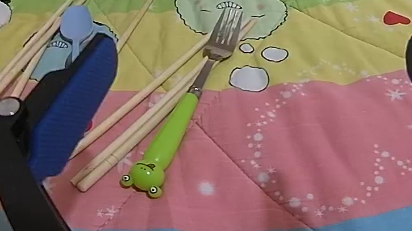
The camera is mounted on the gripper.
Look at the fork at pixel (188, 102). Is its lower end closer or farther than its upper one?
Closer
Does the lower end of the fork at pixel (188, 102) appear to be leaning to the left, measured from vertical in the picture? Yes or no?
Yes
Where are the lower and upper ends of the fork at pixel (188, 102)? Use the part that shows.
(137, 194) and (239, 8)
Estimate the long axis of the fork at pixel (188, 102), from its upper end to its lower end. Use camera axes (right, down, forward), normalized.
[-0.31, 0.68, -0.66]
